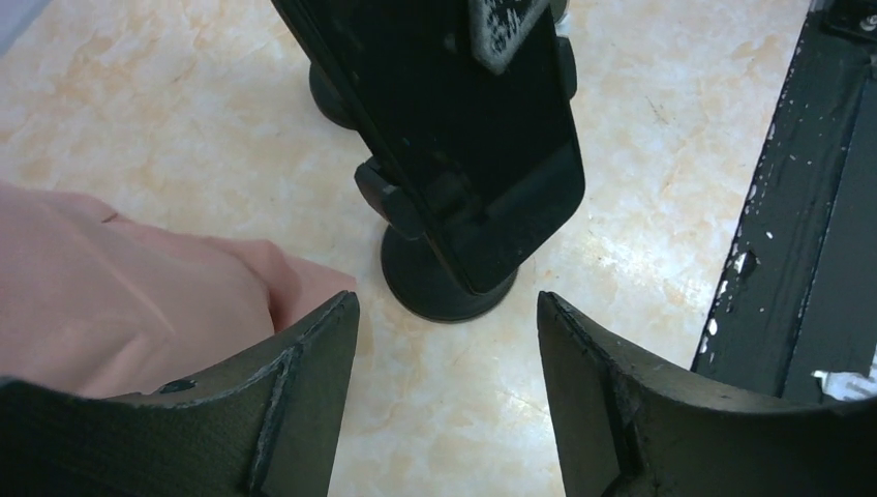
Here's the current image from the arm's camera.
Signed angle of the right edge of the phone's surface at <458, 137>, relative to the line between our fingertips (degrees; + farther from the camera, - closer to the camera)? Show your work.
Normal (right, down, forward): (0.52, 0.41, -0.75)
Line between the fingertips: (1.00, 0.00, -0.02)
Result: 32

